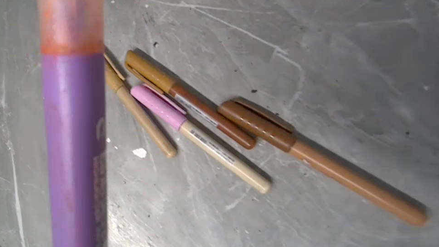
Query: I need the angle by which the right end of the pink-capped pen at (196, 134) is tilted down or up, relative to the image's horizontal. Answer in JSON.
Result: {"direction": "down", "degrees": 38}
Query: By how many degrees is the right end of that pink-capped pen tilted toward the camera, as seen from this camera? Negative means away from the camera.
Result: 11
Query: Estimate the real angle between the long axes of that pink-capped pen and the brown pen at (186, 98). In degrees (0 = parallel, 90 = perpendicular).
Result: 1 deg
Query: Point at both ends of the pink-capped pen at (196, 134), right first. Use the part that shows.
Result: (268, 190) and (133, 85)
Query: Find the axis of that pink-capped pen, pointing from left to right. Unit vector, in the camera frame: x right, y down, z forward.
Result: (0.79, 0.59, -0.15)
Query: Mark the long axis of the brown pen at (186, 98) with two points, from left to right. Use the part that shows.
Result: (125, 56) and (254, 145)
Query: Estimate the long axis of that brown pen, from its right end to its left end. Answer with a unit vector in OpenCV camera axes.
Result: (-0.80, -0.58, 0.14)
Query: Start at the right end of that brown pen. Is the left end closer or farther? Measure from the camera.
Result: Farther
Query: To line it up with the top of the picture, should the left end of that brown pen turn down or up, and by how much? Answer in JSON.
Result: {"turn": "down", "degrees": 35}
